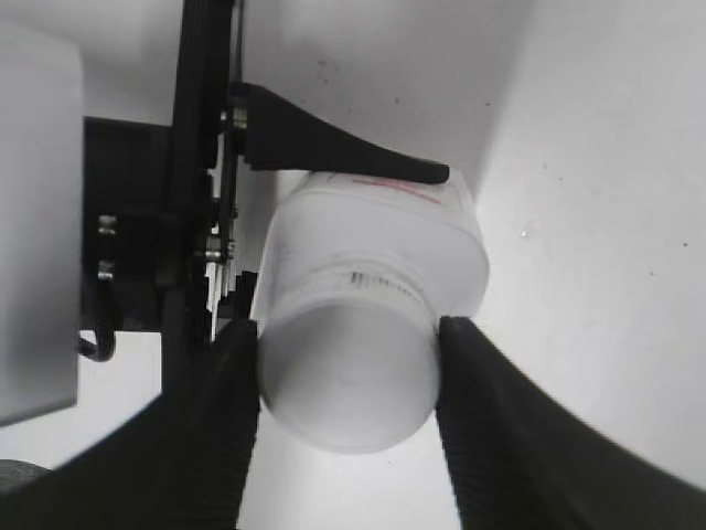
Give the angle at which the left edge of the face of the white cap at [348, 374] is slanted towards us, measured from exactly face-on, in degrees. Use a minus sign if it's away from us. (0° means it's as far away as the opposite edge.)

-7

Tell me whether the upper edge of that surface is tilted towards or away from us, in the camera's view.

Towards.

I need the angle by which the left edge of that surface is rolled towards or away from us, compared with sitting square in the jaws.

7° away.

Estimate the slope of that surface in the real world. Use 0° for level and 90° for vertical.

5°.

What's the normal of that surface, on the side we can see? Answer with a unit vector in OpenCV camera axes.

(-0.10, 0.31, -0.95)

